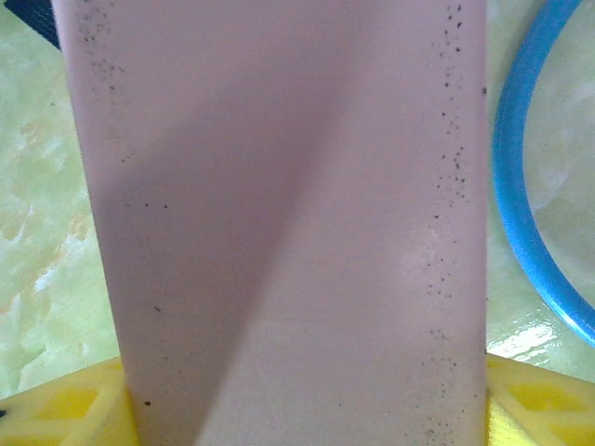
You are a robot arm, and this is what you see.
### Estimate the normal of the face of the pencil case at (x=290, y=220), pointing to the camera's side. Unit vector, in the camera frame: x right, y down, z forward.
(-0.04, 0.16, -0.99)

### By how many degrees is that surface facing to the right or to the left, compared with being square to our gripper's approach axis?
1 degree to the left.

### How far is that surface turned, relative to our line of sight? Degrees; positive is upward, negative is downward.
-9

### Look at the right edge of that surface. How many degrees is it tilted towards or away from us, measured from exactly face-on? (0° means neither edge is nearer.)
3 degrees towards us.

